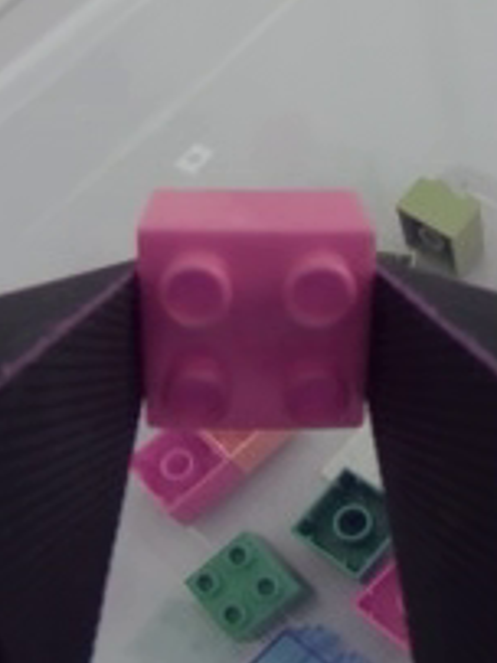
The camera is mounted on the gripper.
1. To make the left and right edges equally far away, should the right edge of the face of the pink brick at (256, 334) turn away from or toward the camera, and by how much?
Turn it 1 degree toward the camera
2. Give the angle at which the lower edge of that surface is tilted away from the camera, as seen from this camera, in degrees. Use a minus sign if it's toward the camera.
27
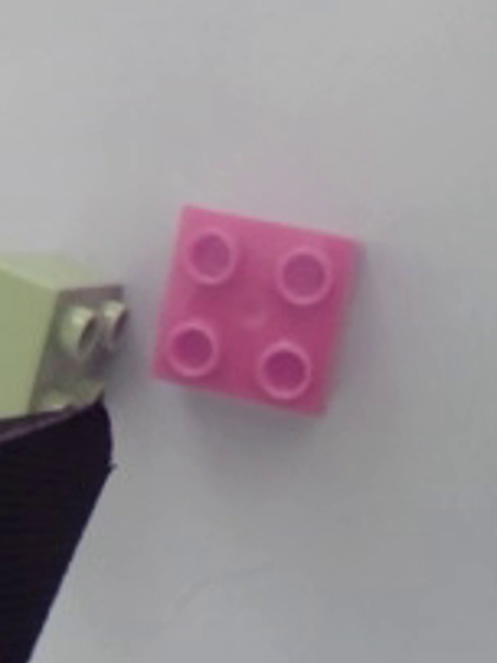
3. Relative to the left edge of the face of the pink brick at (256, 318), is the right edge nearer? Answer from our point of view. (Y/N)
Y
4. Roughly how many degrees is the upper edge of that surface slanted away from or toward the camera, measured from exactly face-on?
5 degrees toward
